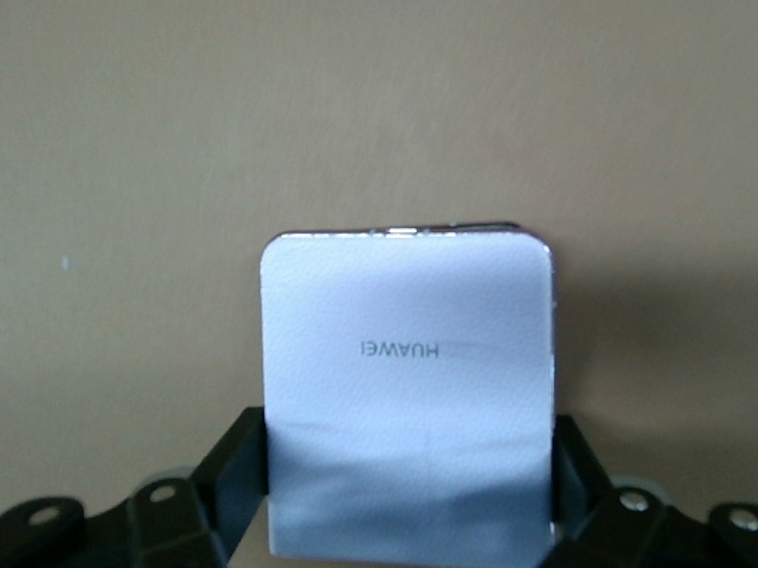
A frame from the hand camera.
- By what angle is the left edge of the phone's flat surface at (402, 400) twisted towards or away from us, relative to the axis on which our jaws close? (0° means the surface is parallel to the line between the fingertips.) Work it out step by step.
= Normal (right, down, forward): (-0.24, 0.11, -0.96)
Line between the fingertips: (0.99, -0.01, -0.12)
Result: Away by 7 degrees.
